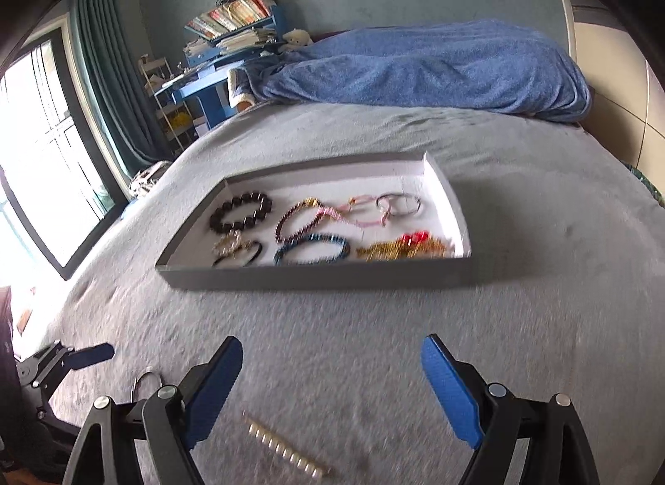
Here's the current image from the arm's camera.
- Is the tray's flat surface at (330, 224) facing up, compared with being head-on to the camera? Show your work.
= Normal (right, down, forward): [-0.18, -0.74, -0.65]
Result: Yes
